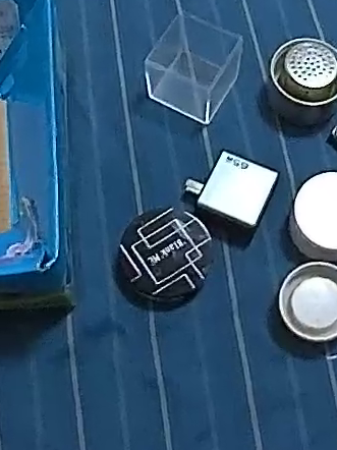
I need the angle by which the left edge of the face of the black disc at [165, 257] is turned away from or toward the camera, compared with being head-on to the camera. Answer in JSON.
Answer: {"direction": "toward", "degrees": 1}
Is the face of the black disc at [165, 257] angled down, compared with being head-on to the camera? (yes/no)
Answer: no
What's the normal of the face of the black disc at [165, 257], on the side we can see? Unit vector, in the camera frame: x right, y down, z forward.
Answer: x=0.03, y=-0.28, z=-0.96
